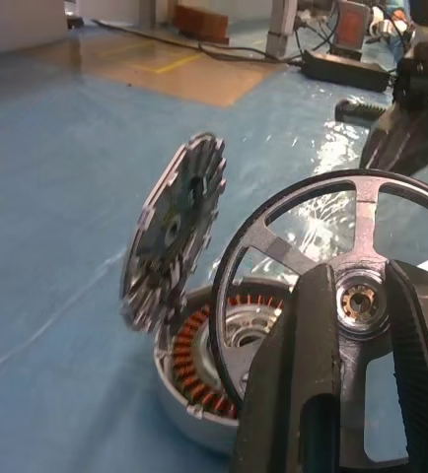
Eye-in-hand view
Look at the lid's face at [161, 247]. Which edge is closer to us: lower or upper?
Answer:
The upper edge
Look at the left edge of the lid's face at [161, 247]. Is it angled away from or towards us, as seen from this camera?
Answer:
Towards us
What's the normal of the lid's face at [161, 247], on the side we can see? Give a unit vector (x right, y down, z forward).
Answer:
[0.92, 0.31, -0.24]
